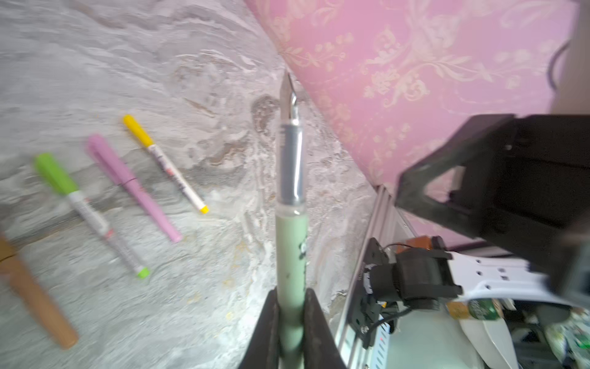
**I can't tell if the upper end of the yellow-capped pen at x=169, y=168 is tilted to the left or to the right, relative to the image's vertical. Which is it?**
Left

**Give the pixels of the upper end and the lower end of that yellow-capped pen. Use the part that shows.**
x=125, y=115 and x=206, y=213

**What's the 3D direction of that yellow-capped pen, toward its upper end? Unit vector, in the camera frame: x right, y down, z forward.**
[-0.61, -0.78, -0.17]

